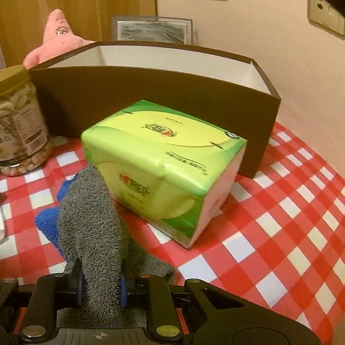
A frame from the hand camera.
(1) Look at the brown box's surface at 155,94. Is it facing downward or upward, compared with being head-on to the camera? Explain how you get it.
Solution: Normal (right, down, forward): [-0.24, 0.63, -0.74]
Result: downward
